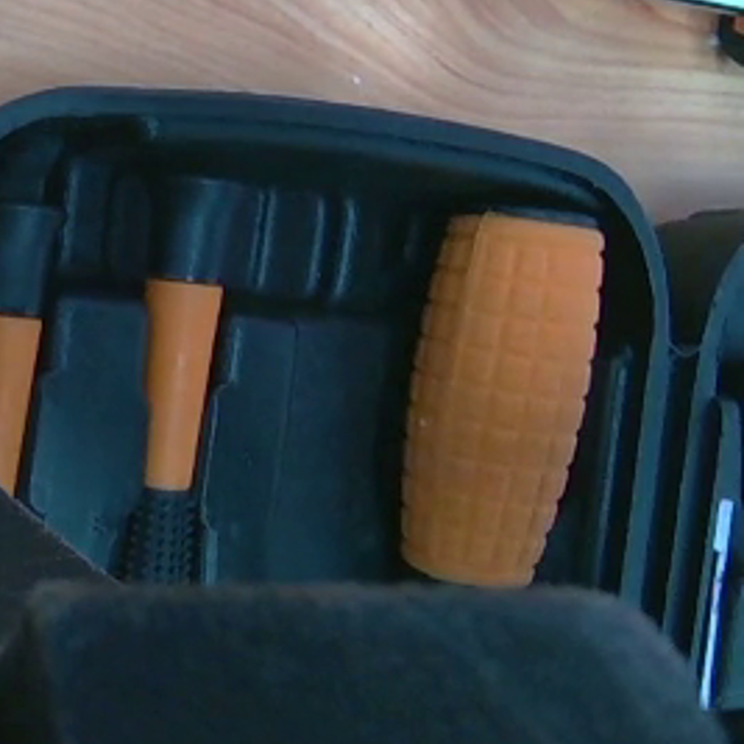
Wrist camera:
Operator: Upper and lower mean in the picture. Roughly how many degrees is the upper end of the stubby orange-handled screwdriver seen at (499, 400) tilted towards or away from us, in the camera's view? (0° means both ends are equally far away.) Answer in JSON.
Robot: {"direction": "towards", "degrees": 6}
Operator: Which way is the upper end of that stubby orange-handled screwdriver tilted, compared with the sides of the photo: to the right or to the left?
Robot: right
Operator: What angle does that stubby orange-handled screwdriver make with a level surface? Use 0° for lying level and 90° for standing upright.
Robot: 3 degrees
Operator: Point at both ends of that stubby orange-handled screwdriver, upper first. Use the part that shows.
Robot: (532, 216) and (466, 585)
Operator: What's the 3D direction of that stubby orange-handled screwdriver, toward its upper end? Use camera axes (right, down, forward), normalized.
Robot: [0.17, -0.98, -0.10]
